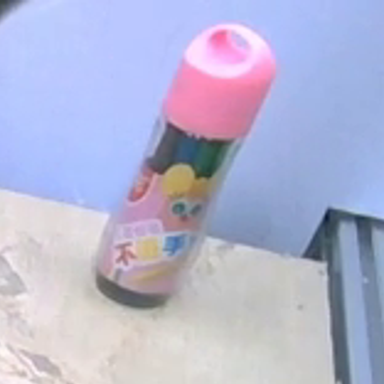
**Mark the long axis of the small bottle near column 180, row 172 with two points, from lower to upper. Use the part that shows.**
column 121, row 302 and column 246, row 26

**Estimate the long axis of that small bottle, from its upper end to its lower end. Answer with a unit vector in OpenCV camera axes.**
[-0.34, 0.86, 0.38]

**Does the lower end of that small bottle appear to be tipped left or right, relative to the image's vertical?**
Left

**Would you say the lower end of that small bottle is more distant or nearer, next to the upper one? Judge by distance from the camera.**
More distant

